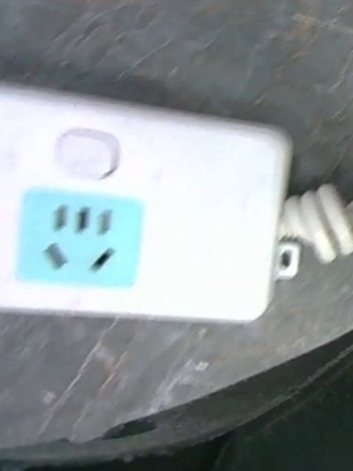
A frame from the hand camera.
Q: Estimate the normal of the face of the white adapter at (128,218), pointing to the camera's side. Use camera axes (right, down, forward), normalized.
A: (-0.21, 0.18, -0.96)
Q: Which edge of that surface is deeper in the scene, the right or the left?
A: the left edge
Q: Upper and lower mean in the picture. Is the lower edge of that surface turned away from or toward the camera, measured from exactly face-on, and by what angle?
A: 10° away from the camera
